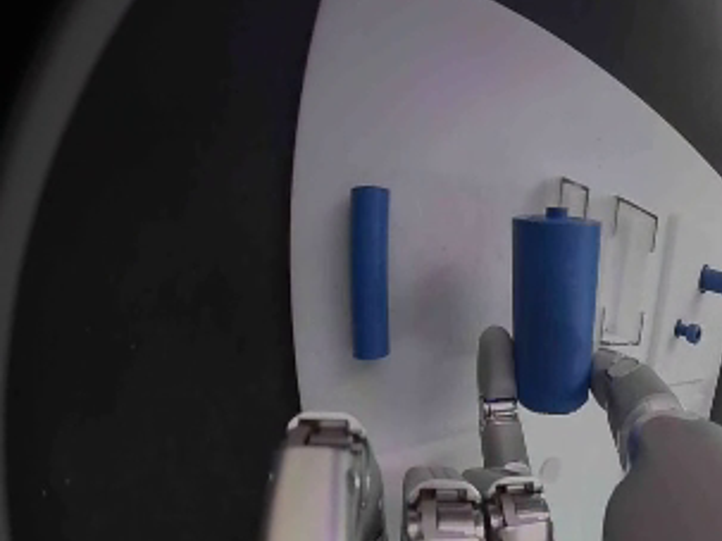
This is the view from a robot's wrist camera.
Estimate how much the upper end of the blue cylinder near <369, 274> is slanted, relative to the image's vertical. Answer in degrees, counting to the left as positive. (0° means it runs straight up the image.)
1
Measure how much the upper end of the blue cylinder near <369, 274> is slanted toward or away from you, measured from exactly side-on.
toward me by 3°
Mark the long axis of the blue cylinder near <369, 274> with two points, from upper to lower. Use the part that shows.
<370, 186> and <372, 359>
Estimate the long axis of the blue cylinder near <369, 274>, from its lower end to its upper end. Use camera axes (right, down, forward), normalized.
[-0.04, -1.00, -0.03]
